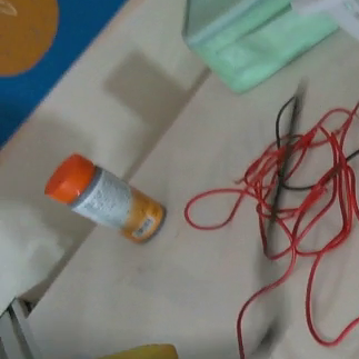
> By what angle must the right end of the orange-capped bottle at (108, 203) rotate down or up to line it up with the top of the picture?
turn it up by 31 degrees
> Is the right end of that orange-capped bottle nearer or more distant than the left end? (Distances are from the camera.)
more distant
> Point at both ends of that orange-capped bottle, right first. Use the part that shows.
(156, 232) and (54, 170)
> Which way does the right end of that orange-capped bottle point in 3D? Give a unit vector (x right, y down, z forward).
[0.72, 0.56, 0.41]
